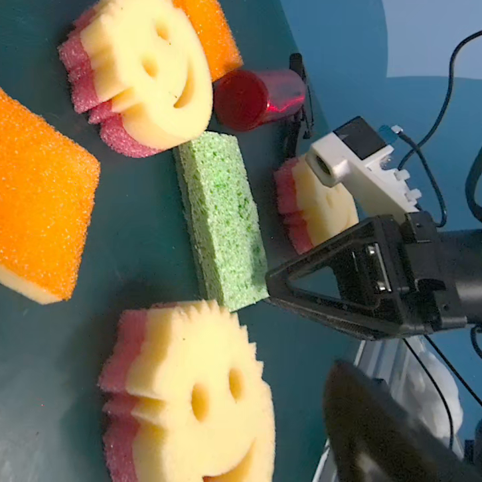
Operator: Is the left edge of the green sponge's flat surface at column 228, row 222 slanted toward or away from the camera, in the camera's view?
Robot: toward
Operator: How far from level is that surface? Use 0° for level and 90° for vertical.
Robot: 4°
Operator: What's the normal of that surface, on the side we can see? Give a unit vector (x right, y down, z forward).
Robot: x=0.84, y=-0.14, z=-0.52
